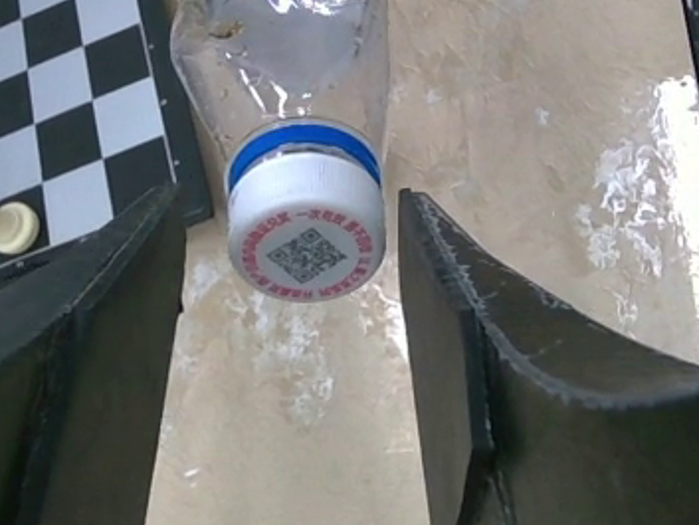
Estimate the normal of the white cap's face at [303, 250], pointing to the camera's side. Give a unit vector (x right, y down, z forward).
(0.04, 0.75, -0.66)

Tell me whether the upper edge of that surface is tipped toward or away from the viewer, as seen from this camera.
toward the viewer

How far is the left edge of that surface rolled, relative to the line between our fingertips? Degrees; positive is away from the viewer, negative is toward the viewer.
-1

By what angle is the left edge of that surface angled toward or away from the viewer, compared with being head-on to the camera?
0°

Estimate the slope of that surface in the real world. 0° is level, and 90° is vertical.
62°

